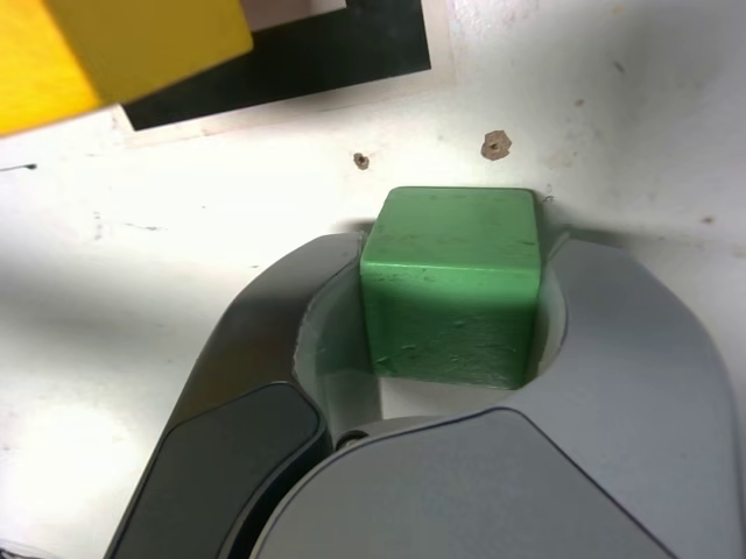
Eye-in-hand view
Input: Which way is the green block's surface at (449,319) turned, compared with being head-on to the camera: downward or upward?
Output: Down
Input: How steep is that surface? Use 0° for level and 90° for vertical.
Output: 2 degrees
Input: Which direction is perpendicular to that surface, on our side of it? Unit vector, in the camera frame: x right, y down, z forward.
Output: [-0.22, 0.56, -0.80]
